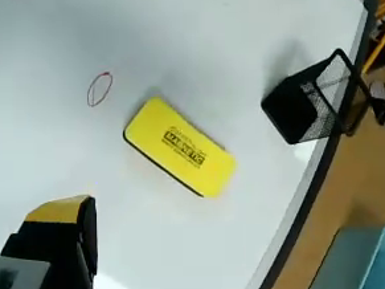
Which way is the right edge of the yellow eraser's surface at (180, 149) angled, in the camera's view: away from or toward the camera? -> away
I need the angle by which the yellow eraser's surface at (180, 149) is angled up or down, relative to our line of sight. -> up by 5°
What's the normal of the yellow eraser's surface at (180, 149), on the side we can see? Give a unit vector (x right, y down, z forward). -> [0.35, -0.10, -0.93]
